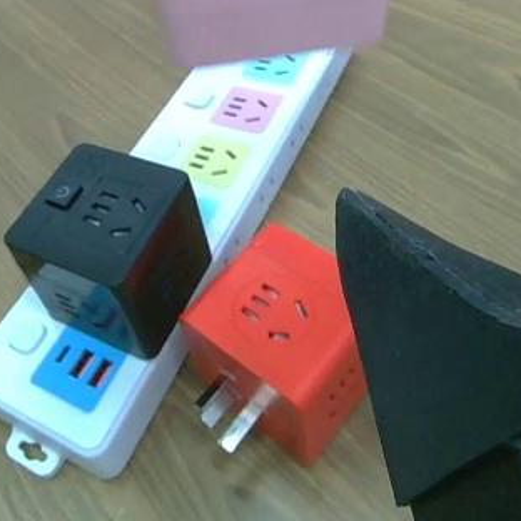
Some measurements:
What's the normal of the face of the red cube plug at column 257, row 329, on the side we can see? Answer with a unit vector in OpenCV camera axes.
(-0.10, -0.57, -0.81)
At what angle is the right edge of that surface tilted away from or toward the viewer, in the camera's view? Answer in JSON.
{"direction": "toward", "degrees": 6}
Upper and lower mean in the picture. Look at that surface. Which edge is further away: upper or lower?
upper
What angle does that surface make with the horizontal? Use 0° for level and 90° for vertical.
0 degrees
